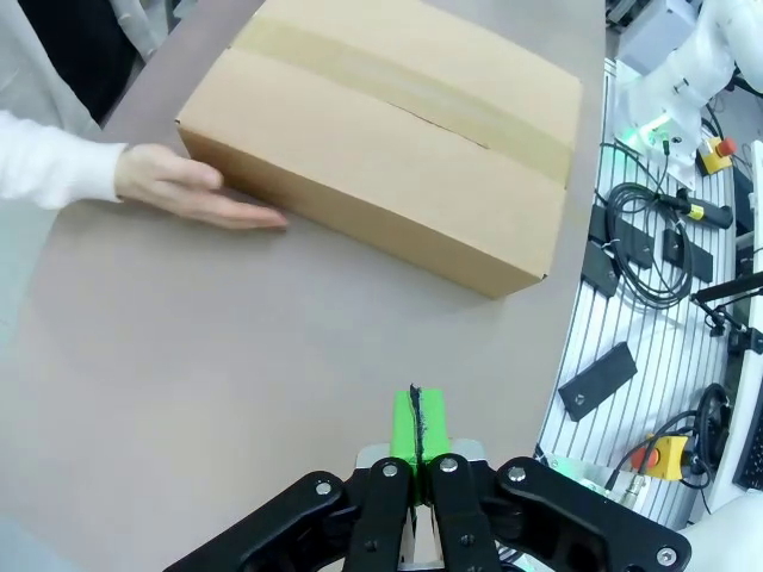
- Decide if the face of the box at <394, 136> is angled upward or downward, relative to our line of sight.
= Upward
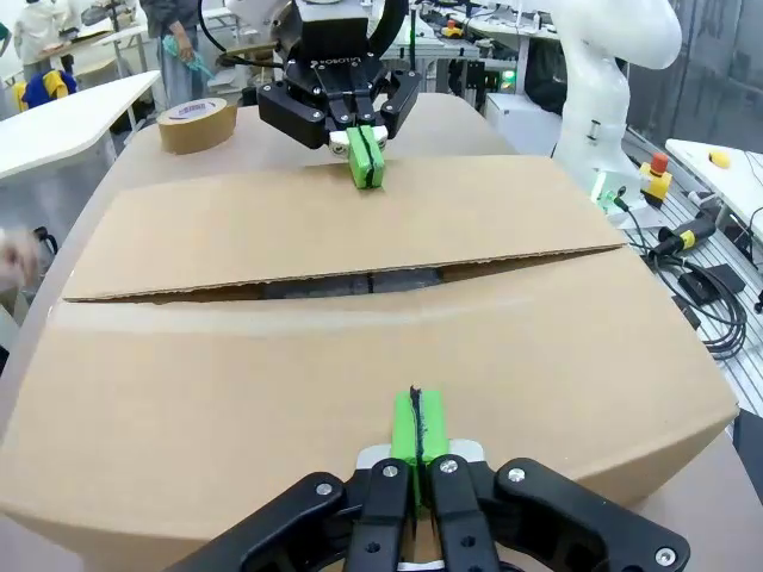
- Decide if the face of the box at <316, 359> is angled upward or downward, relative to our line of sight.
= Upward
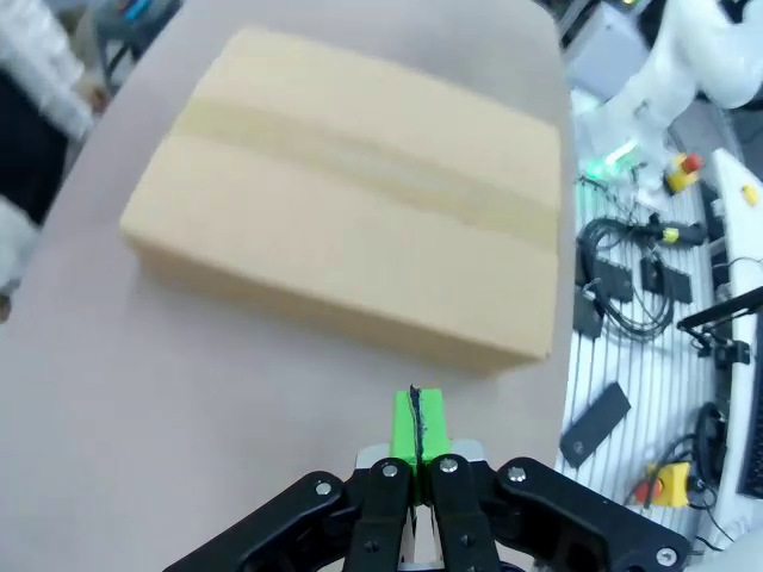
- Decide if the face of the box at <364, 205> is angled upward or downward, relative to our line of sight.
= Upward
